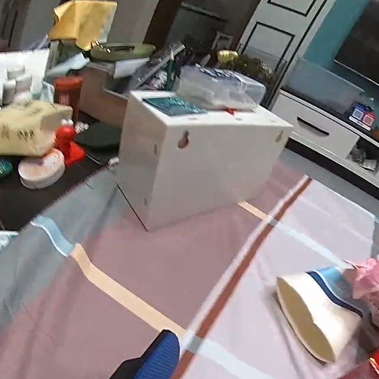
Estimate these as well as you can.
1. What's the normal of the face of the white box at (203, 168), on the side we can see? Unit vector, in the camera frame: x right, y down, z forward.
(0.55, 0.56, -0.62)
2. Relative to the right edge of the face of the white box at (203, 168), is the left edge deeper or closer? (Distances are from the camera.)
closer
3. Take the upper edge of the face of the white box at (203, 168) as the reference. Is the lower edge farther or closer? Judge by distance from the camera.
farther
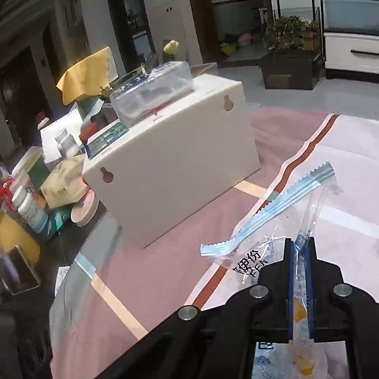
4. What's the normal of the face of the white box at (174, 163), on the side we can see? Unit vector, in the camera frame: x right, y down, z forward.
(0.36, 0.48, -0.80)
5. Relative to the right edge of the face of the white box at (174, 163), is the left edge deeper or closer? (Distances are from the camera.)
closer
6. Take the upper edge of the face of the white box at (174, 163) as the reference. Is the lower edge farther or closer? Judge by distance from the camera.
farther
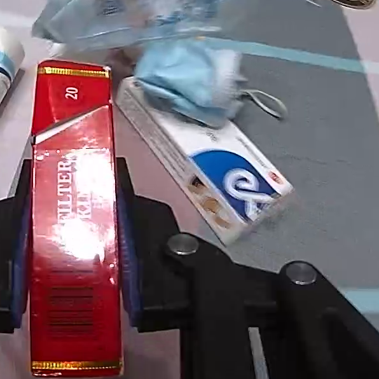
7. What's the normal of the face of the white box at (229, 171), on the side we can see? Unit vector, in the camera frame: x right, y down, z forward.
(0.12, -0.44, -0.89)
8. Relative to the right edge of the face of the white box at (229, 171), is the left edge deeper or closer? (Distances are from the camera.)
closer
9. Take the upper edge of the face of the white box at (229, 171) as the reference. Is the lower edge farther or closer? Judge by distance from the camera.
closer
